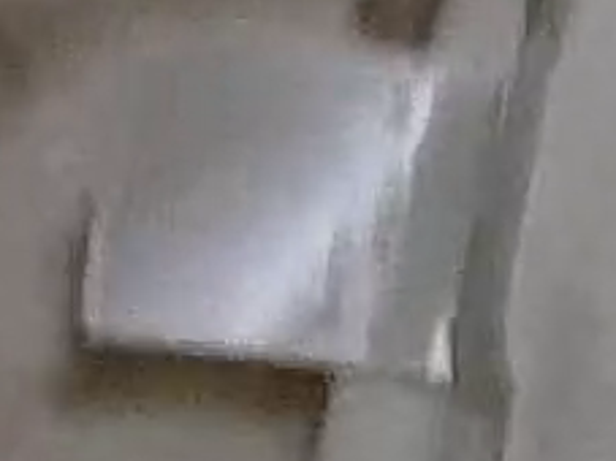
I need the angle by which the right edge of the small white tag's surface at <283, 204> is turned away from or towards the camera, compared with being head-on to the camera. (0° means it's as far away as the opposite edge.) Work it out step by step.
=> Normal (right, down, forward): [-0.26, -0.27, -0.93]
Result: 16° towards the camera
